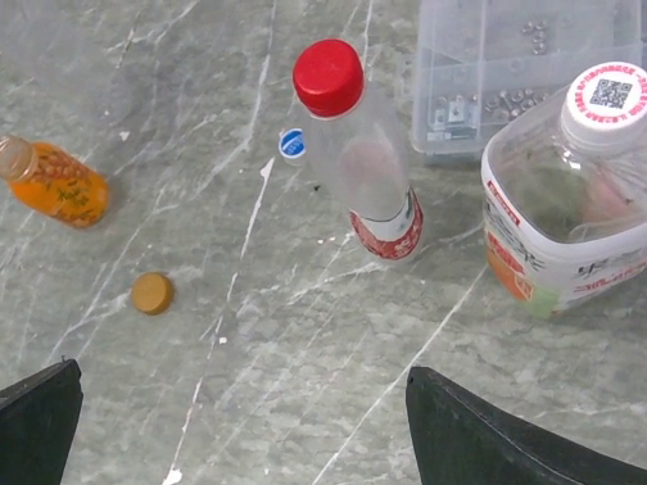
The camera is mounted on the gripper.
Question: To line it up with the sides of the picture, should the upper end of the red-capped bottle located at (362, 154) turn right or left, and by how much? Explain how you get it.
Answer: Ends: upper (318, 41); lower (403, 259)
Result: turn it 21° right

